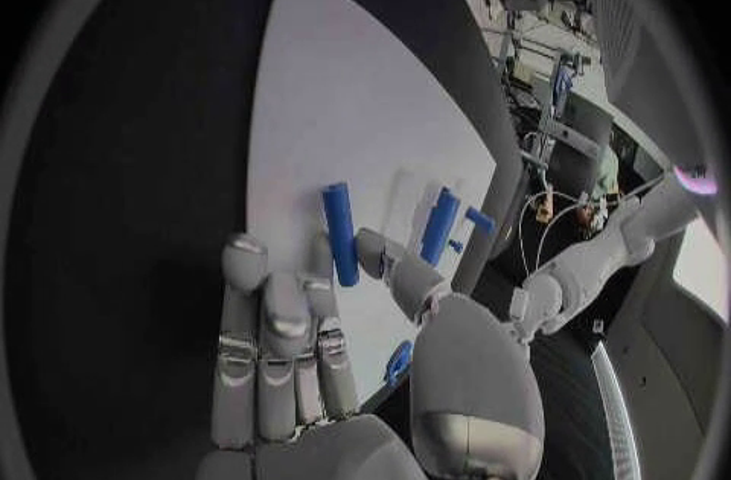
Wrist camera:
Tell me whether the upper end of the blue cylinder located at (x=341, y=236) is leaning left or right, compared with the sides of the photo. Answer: left
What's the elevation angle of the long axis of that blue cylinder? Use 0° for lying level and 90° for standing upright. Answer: 3 deg
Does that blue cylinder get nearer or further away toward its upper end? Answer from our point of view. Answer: nearer
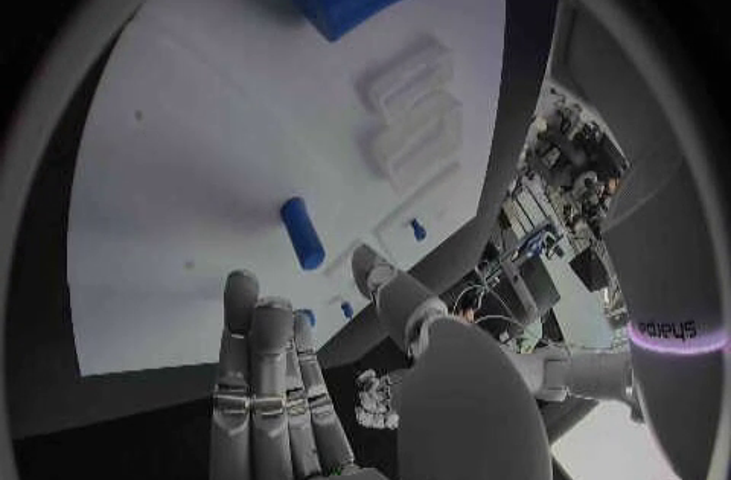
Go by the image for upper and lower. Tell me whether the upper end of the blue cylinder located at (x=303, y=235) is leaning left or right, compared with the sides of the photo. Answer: left
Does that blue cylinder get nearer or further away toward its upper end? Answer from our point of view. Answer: further away
